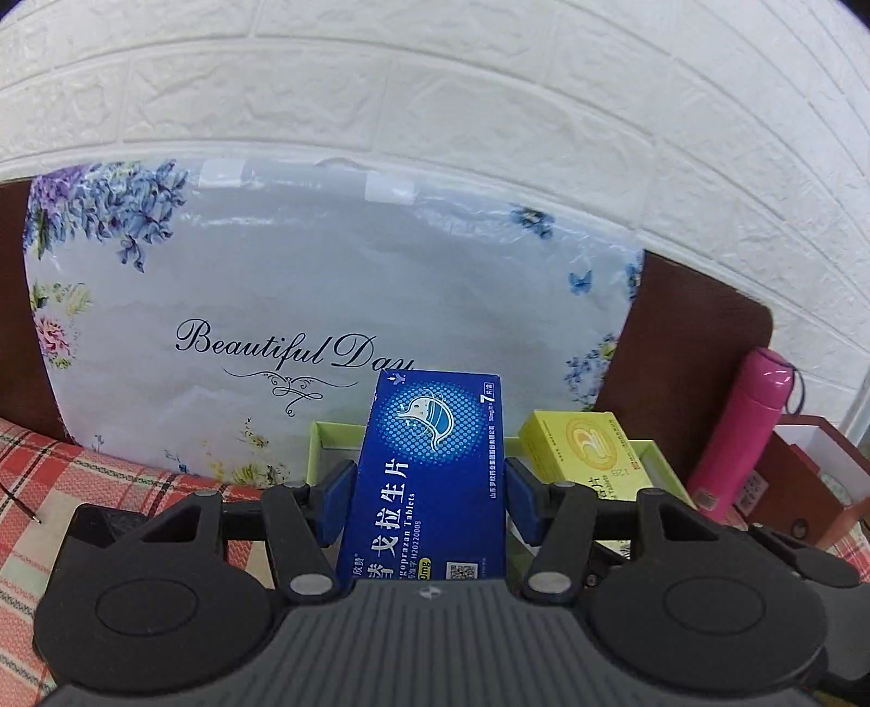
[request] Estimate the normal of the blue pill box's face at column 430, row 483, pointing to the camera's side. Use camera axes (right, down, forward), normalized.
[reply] x=0.04, y=-0.69, z=-0.72
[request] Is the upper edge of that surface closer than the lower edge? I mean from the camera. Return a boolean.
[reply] False
